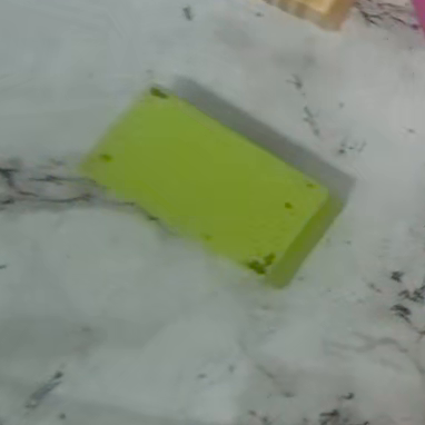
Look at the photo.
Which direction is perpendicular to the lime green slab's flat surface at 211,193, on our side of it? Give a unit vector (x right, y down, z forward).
(-0.37, -0.26, -0.89)
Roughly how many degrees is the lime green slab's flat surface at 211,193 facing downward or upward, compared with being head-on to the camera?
Up by 18 deg
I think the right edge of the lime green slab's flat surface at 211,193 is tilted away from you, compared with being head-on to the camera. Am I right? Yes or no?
No
